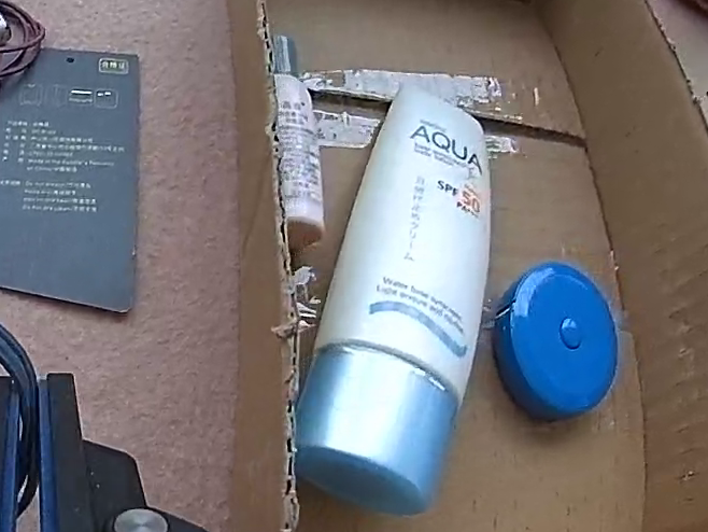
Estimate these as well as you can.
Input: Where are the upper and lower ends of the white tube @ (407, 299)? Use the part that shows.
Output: (435, 90) and (354, 503)
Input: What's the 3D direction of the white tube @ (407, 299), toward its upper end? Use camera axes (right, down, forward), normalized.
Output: (0.20, -0.77, 0.61)
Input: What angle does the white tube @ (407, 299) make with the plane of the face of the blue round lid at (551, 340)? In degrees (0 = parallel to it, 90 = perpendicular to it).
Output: 9°
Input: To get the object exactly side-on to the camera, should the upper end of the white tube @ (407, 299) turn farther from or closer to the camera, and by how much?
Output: turn it closer to the camera by 40°
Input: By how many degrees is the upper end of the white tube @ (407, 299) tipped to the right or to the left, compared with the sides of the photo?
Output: right by 11°
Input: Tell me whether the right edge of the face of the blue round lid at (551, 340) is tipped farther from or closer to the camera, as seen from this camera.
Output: farther
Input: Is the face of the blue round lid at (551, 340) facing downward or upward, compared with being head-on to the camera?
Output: up
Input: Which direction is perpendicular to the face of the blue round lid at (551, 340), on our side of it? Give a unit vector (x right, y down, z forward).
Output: (0.32, -0.40, -0.86)
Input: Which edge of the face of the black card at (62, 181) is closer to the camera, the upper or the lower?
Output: lower
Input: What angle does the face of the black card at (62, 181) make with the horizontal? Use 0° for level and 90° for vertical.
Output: 1°
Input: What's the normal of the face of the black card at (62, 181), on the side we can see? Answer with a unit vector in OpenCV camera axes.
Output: (0.34, -0.39, -0.86)
